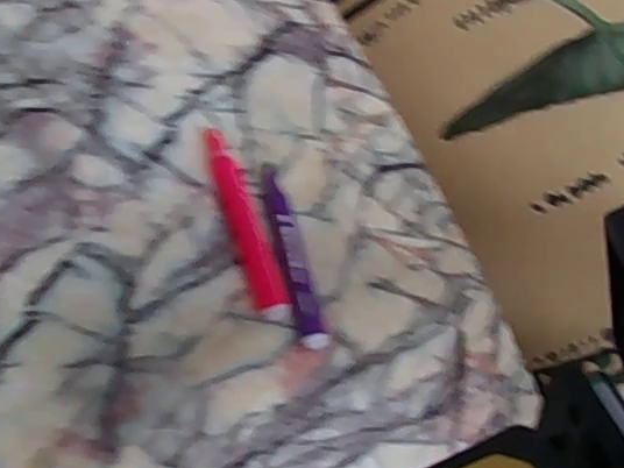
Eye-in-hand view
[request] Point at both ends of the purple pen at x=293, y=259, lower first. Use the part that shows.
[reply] x=318, y=349 and x=268, y=170
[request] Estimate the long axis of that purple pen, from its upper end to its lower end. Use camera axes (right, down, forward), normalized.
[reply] x=0.26, y=0.90, z=-0.34
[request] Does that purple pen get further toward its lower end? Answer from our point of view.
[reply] No
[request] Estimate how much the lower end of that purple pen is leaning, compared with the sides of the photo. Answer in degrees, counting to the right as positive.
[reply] 16
